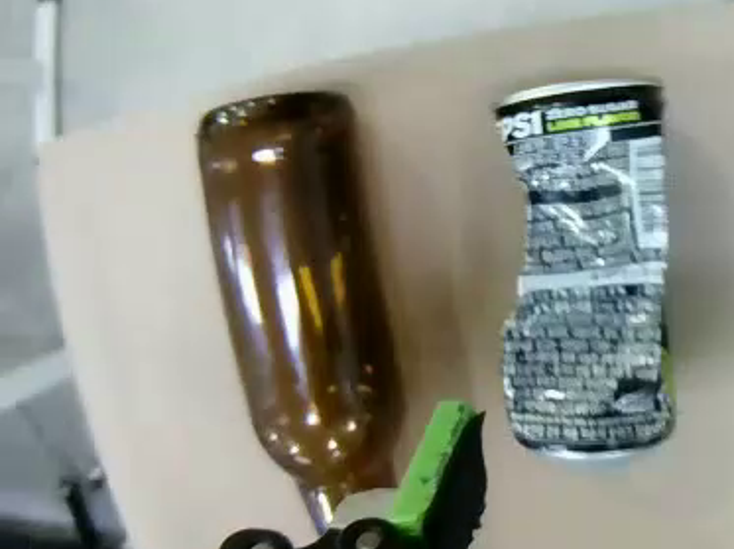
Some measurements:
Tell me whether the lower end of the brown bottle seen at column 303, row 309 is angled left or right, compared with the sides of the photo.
Right.
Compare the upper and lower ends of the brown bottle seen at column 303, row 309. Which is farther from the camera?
Lower.
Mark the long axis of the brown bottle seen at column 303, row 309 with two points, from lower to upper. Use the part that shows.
column 351, row 521 and column 275, row 95
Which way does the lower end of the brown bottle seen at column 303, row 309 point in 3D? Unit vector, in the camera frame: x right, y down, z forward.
x=0.15, y=0.98, z=0.14
